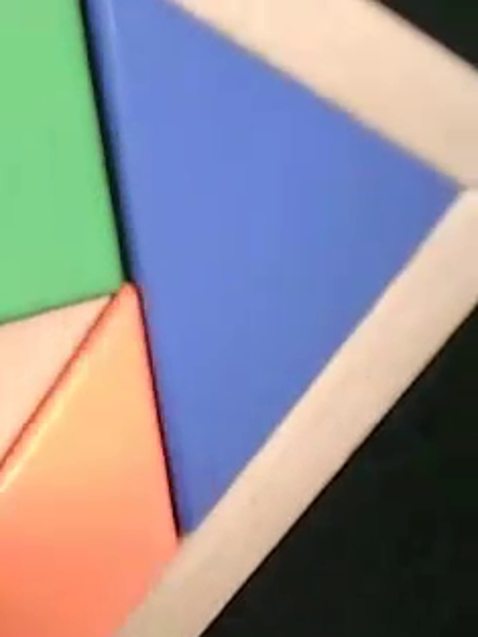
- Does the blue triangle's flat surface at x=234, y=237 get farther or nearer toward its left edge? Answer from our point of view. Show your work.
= Normal (right, down, forward): x=0.36, y=0.21, z=-0.91
Result: Nearer
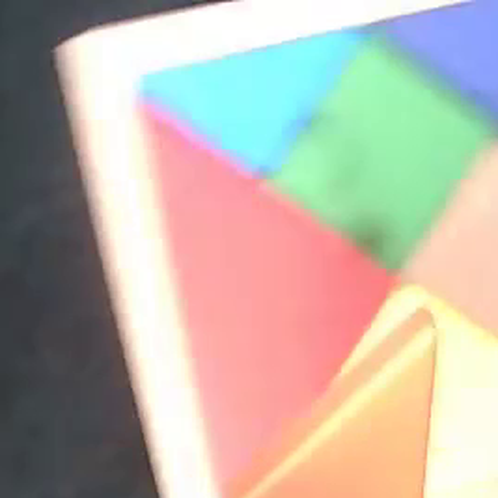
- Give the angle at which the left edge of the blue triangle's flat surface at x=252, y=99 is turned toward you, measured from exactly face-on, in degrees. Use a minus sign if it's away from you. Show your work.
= Normal (right, down, forward): x=-0.06, y=-0.02, z=-1.00
Result: -3
